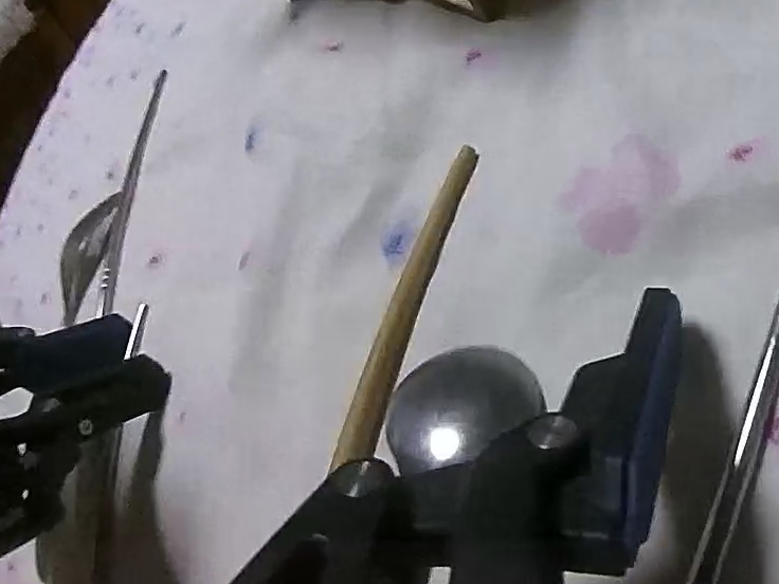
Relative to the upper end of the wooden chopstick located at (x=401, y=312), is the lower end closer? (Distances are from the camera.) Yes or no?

yes

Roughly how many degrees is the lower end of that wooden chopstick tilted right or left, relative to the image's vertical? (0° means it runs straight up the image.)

20° left

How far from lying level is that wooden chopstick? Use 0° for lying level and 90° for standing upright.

1°

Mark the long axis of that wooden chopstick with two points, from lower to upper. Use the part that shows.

(x=346, y=480) and (x=471, y=147)

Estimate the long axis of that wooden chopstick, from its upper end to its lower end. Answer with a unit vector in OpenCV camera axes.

[-0.39, 0.90, -0.18]

